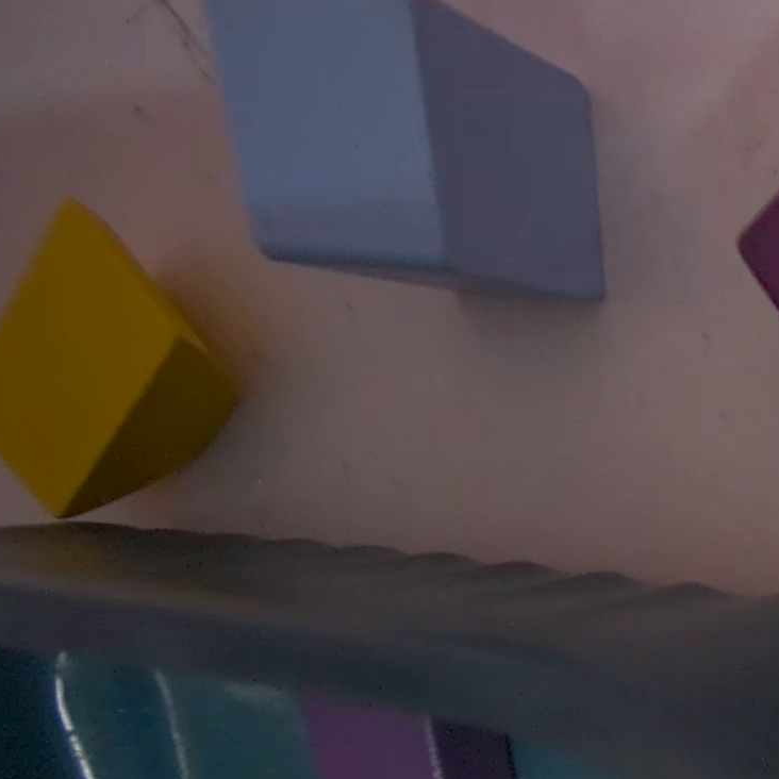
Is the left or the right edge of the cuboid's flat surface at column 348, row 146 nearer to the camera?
right
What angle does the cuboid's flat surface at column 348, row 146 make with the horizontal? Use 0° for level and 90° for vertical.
2°
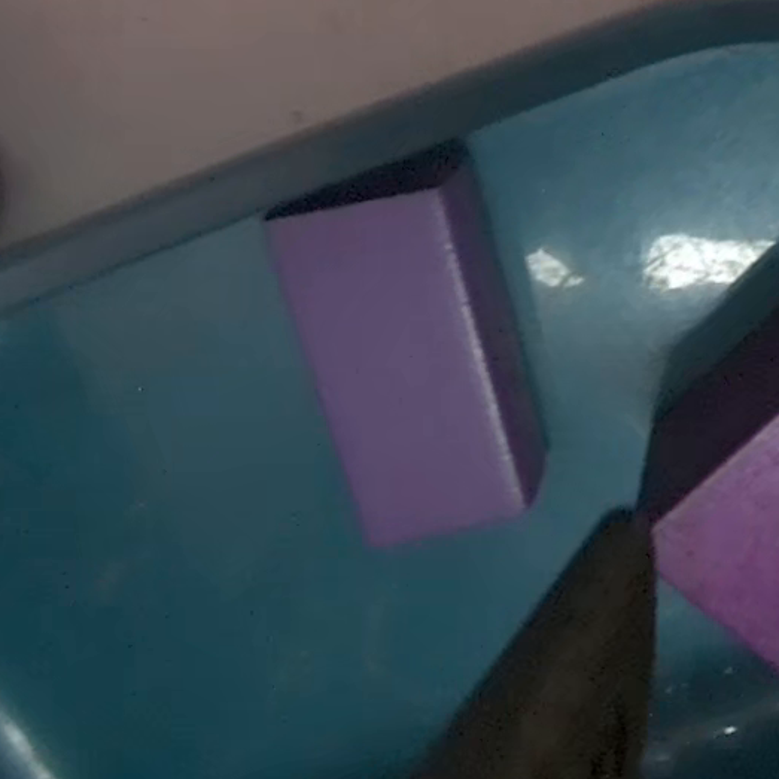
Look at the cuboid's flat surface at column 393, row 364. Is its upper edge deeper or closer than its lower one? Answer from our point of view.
closer
